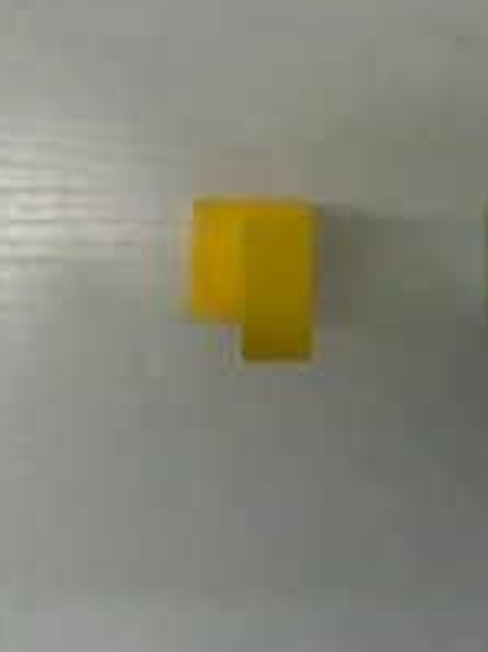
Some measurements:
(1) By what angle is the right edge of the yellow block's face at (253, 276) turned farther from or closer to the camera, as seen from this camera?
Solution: 1 deg farther from the camera
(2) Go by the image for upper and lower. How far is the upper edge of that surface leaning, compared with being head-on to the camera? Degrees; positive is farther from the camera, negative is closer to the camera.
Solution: -3
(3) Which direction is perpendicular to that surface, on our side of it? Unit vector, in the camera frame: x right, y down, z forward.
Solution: (0.02, 0.09, -1.00)
